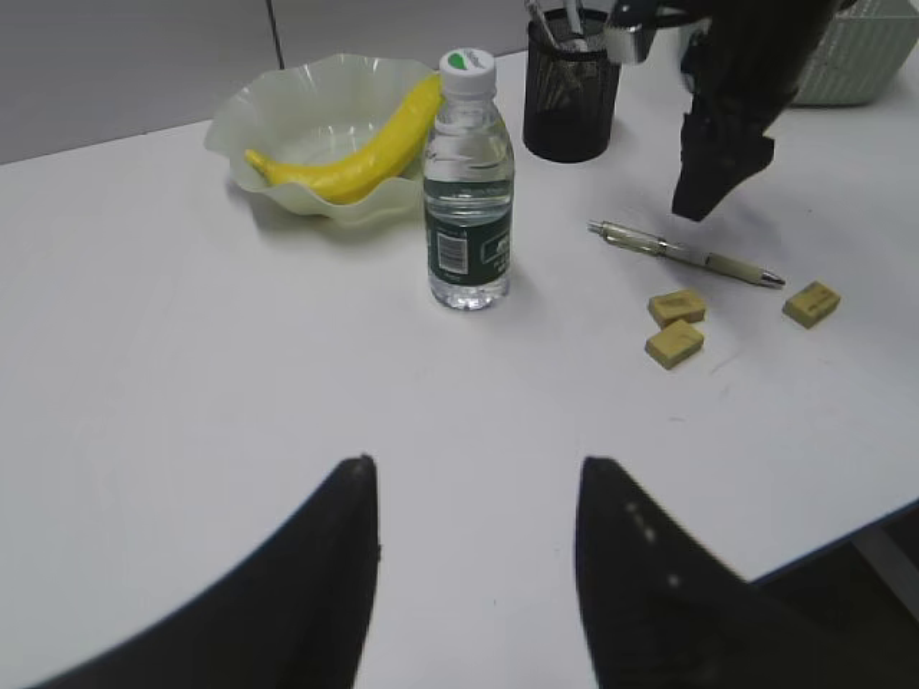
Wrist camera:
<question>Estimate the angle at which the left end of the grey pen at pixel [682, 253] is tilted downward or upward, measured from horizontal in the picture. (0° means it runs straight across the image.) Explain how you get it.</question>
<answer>Ends: left [587, 226]; right [785, 283]
Result: up by 16 degrees</answer>
